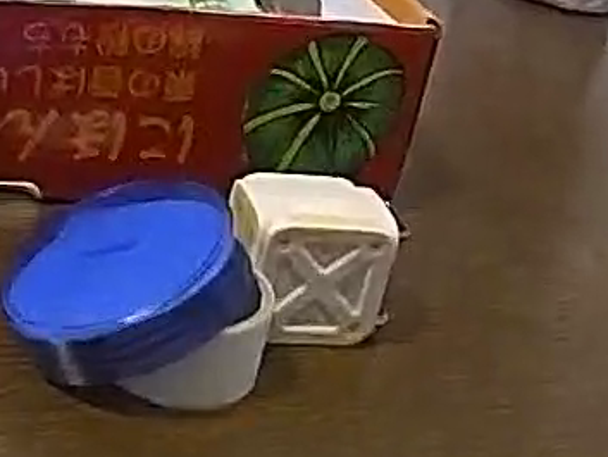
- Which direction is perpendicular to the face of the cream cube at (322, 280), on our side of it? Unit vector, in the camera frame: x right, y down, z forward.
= [0.32, 0.46, -0.83]
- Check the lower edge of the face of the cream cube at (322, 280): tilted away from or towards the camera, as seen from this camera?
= Away
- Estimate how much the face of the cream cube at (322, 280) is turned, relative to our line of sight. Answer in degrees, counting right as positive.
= 22
